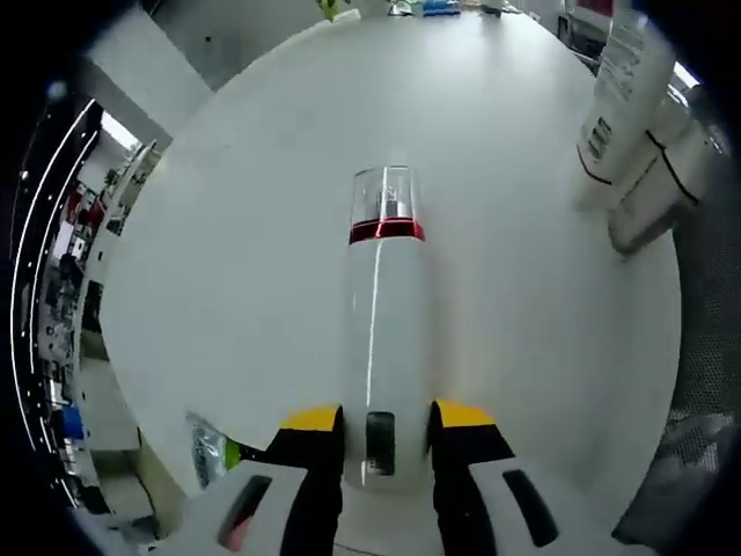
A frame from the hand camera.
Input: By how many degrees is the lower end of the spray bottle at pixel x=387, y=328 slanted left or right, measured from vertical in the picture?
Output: 1° left.
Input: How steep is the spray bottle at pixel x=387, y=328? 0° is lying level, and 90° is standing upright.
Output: 0°.
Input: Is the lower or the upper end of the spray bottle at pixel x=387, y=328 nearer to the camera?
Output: Lower.
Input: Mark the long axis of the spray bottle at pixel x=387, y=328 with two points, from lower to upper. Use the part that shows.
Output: x=383, y=489 and x=389, y=165
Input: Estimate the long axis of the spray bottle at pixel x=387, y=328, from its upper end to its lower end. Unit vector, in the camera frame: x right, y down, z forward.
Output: [-0.04, 0.95, -0.32]
